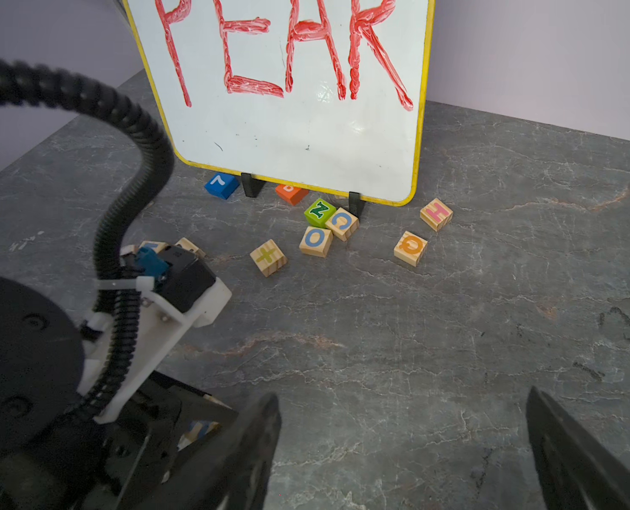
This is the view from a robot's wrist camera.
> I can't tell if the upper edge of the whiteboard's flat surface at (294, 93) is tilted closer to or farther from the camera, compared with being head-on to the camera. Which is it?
Closer to the camera.
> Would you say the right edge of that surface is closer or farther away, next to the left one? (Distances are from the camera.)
Closer.
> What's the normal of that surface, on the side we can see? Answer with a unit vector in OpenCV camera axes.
x=-0.46, y=0.53, z=-0.71
